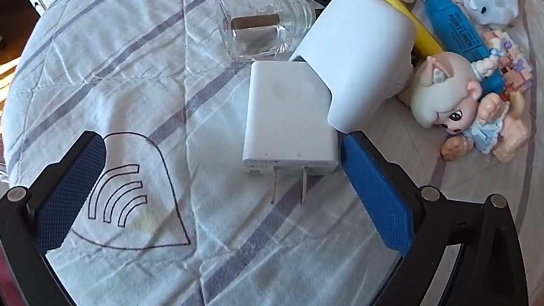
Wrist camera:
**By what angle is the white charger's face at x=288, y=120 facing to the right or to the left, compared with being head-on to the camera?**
To the right by 3°

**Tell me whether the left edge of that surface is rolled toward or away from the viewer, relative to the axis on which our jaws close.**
Away from the viewer

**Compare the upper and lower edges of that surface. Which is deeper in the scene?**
The upper edge

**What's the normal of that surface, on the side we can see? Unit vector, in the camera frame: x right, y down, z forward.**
(0.01, -0.32, -0.95)

